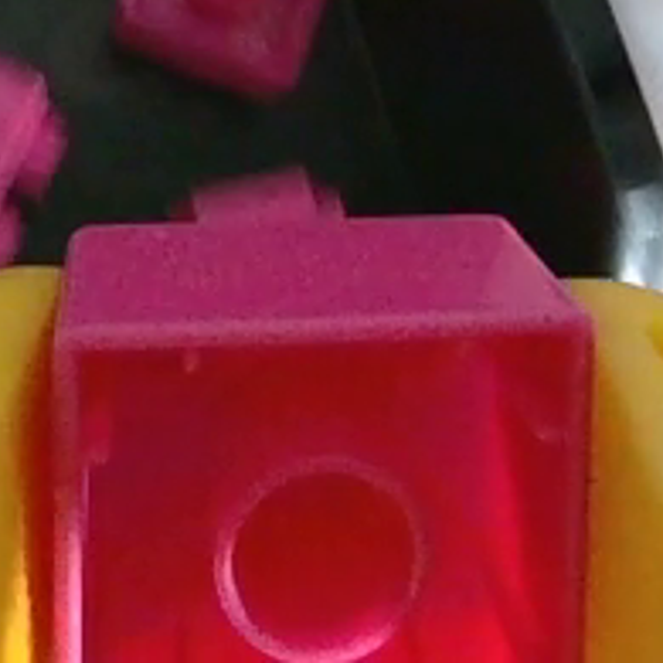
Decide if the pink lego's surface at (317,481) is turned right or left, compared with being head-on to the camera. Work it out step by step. Normal (right, down, forward): [0.14, 0.37, -0.92]
Result: Right
